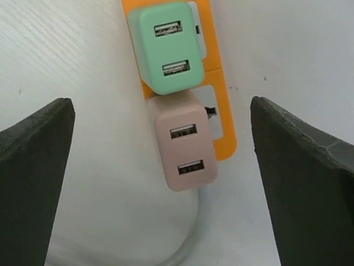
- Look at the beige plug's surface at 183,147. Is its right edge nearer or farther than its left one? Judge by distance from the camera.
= Farther
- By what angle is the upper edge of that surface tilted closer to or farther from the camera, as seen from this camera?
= 19 degrees closer to the camera
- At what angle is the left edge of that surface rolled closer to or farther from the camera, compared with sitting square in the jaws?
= 7 degrees closer to the camera
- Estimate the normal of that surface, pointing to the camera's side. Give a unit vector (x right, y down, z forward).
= x=0.15, y=0.29, z=-0.95
